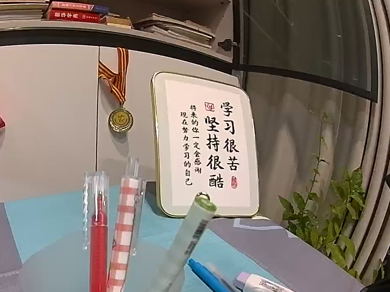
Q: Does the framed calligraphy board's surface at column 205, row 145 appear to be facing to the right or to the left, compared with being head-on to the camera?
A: Right
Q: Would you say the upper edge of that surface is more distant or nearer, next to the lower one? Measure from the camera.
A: More distant
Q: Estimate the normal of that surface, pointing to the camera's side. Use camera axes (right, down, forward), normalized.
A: x=0.45, y=-0.24, z=-0.86
